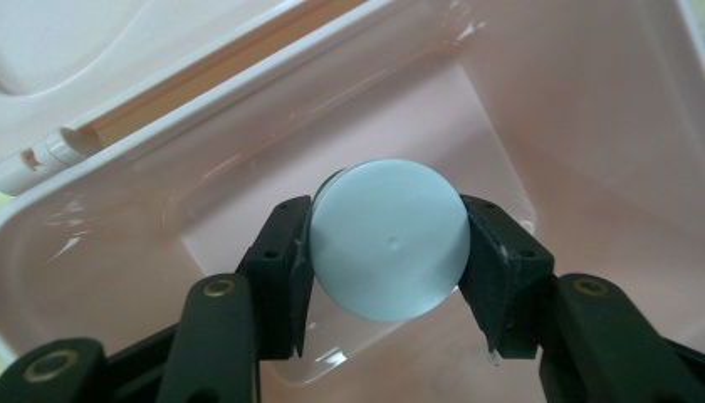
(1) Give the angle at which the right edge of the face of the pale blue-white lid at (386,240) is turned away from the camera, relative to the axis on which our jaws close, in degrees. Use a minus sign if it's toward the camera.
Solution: 3
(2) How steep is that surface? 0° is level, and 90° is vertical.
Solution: 8°.
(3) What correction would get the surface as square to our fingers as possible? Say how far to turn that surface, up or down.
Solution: Turn it 16° down.
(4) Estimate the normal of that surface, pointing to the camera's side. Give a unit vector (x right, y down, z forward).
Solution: (0.05, 0.02, -1.00)
